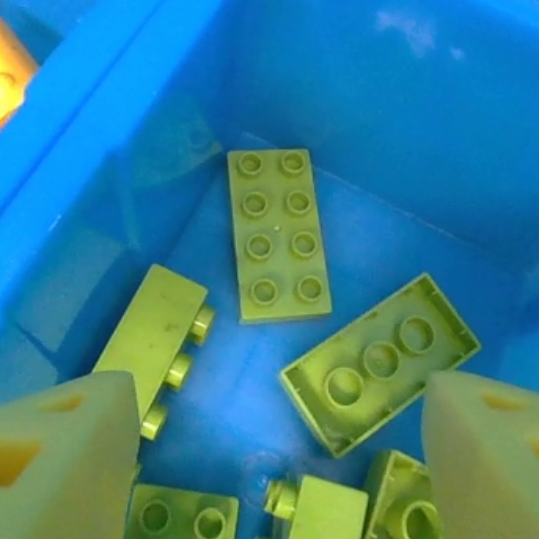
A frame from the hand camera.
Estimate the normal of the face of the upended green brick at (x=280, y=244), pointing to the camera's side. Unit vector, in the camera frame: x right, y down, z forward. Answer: x=0.18, y=-0.26, z=-0.95
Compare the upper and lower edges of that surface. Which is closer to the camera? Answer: The lower edge
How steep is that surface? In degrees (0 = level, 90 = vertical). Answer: 2°
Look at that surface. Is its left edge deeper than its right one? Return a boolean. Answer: False
